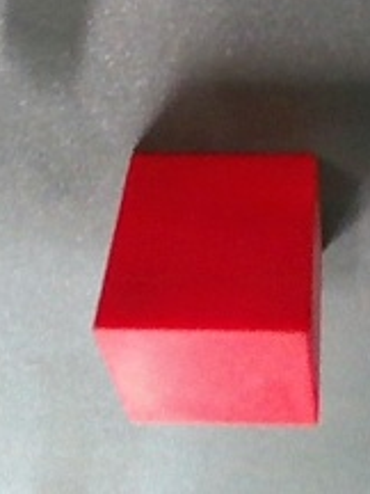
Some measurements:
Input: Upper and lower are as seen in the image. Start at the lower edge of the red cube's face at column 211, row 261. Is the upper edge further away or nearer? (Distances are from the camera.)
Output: Further away.
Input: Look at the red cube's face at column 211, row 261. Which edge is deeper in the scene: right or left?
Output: The left edge.
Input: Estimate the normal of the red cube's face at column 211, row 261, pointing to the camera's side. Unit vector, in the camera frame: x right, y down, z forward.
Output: x=-0.16, y=-0.54, z=-0.83
